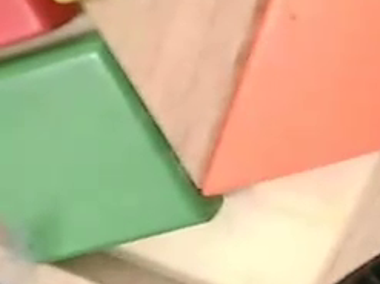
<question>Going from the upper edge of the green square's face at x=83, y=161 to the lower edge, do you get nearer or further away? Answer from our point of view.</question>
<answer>further away</answer>
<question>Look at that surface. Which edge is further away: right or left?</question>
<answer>left</answer>
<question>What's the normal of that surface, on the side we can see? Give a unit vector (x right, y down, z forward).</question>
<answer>x=-0.42, y=0.45, z=-0.79</answer>
